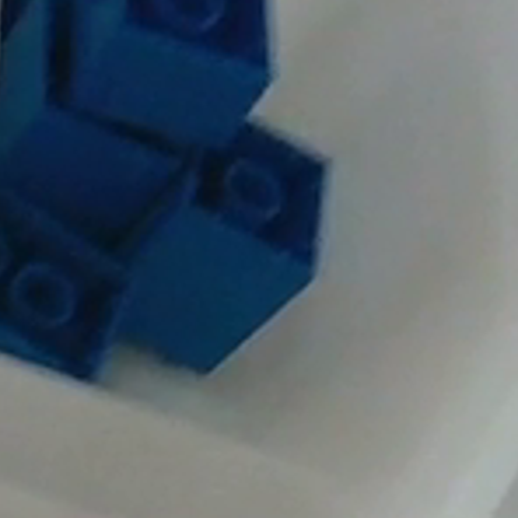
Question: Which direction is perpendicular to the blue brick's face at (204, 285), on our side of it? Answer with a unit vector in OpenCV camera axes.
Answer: [-0.06, 0.71, -0.70]

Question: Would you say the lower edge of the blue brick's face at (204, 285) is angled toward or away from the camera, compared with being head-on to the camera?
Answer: away from the camera

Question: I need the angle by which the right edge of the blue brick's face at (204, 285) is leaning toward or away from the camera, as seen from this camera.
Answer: toward the camera by 6°

